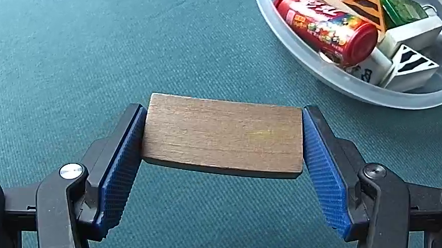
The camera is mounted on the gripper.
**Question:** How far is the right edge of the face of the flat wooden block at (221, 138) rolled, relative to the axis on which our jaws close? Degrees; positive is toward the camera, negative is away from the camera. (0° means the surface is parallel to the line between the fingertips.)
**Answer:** 1

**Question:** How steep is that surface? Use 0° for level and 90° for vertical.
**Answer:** 8 deg

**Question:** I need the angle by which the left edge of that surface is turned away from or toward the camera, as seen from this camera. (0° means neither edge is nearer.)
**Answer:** 0 deg

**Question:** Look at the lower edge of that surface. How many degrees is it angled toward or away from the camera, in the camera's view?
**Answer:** toward by 20 deg

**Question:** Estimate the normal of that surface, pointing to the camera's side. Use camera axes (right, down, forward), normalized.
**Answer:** (0.00, -0.38, -0.93)

